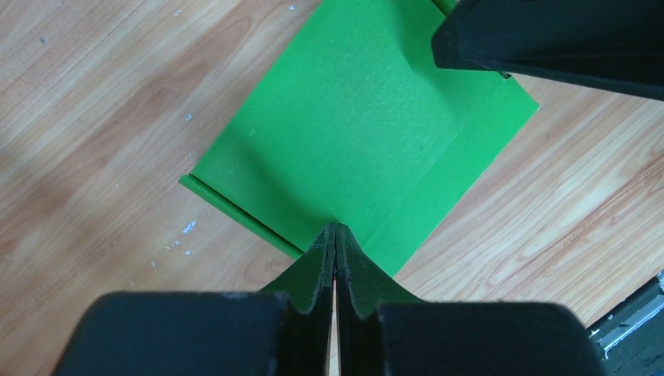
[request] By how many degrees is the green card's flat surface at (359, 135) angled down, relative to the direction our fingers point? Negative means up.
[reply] -40
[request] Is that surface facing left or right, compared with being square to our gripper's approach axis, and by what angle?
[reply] right by 9°
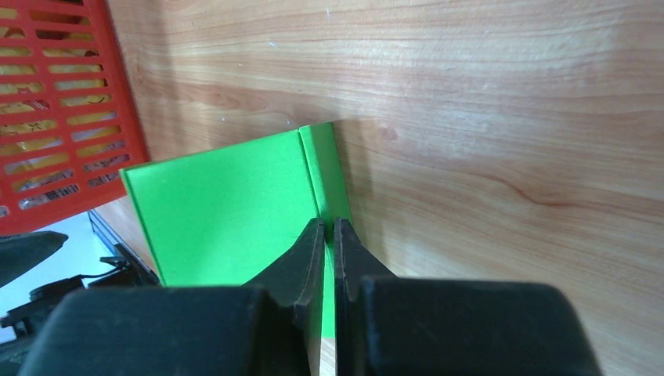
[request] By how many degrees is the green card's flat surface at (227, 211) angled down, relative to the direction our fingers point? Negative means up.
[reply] -33
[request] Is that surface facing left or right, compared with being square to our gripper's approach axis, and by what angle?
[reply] left by 27°
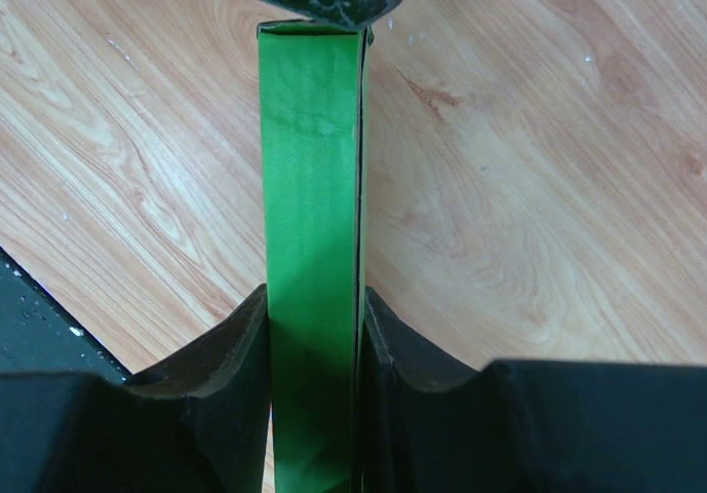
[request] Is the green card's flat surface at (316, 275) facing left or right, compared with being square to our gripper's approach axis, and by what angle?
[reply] left by 8°
